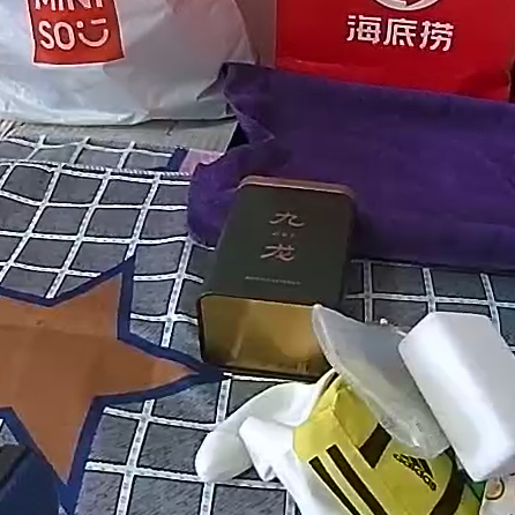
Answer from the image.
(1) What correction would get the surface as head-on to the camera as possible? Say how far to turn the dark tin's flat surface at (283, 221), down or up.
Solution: Turn it 53° down
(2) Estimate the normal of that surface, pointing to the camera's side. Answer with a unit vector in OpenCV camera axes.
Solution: x=-0.01, y=-0.77, z=-0.64
